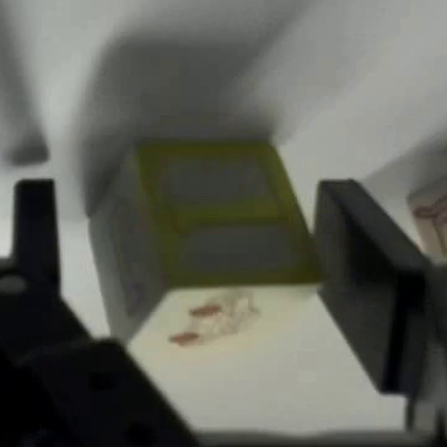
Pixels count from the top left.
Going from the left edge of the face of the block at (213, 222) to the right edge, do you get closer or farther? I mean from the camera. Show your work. Normal (right, down, forward): (0.33, -0.56, -0.76)
Result: farther
